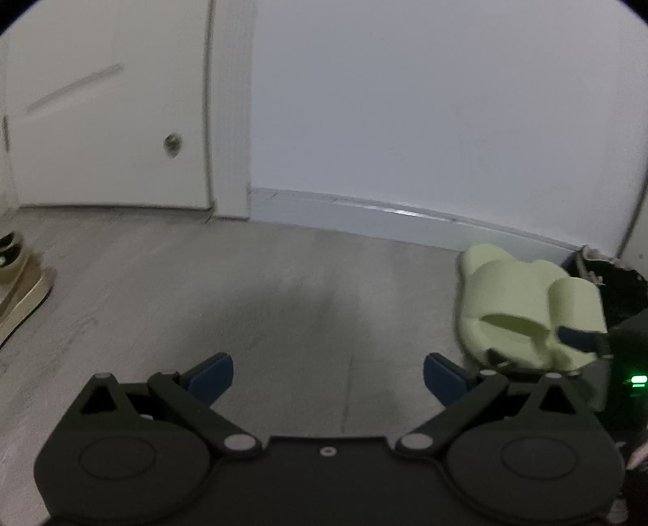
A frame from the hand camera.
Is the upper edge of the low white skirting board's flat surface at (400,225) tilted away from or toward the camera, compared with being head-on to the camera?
Toward.

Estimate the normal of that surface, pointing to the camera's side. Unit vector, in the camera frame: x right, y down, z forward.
[-0.15, 0.47, -0.87]

